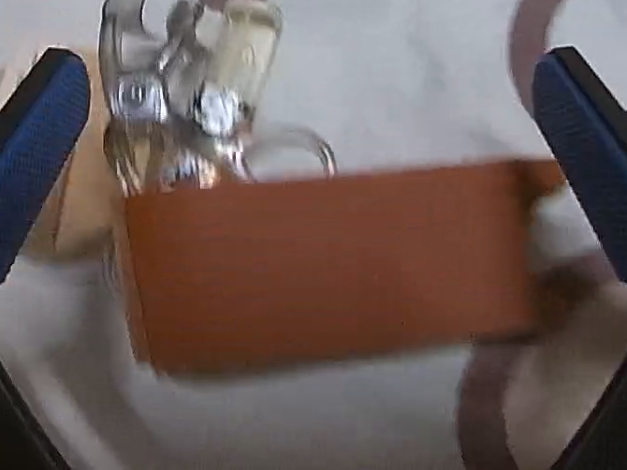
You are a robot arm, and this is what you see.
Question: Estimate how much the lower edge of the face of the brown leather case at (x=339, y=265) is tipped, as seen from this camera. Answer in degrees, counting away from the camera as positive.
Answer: 4

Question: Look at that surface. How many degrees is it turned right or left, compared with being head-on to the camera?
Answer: right by 7 degrees

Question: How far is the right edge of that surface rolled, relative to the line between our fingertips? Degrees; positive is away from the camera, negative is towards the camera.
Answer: 3

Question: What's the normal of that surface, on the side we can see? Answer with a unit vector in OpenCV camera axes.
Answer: x=0.08, y=0.01, z=-1.00

